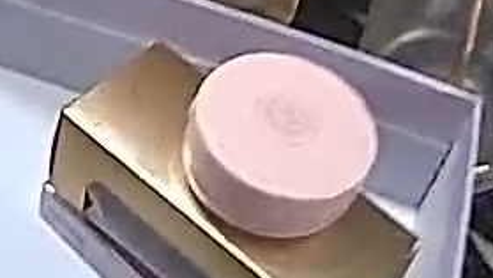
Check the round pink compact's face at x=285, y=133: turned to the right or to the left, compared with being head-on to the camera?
Right
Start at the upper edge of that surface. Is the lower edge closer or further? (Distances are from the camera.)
Closer
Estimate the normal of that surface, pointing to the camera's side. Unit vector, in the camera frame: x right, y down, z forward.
[0.25, -0.61, -0.75]
